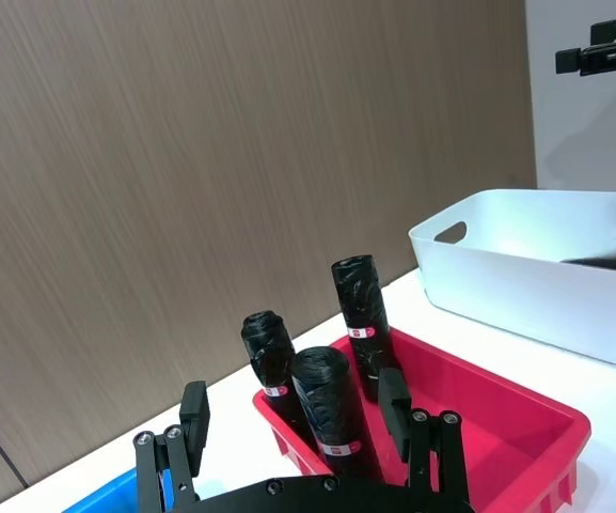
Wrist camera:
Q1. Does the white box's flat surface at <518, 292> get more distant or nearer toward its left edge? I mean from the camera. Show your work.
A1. Normal (right, down, forward): x=-0.78, y=0.48, z=-0.39
Result: more distant

